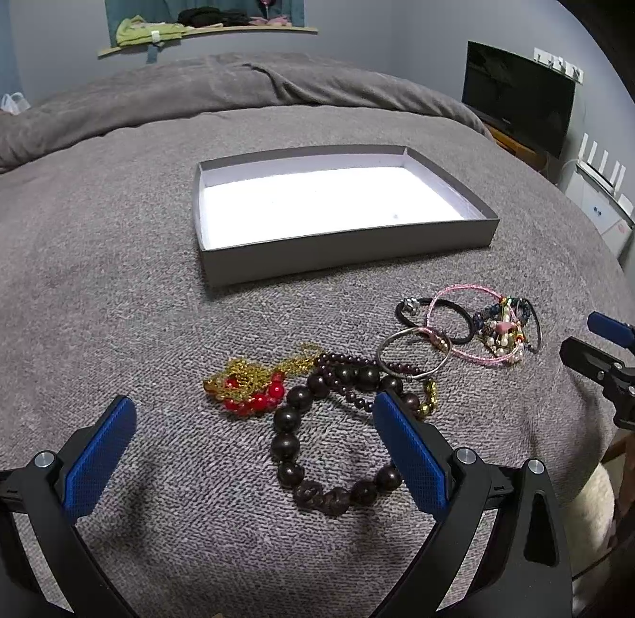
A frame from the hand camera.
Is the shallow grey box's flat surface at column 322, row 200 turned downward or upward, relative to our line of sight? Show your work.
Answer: Normal (right, down, forward): [0.08, -0.62, -0.78]
Result: up
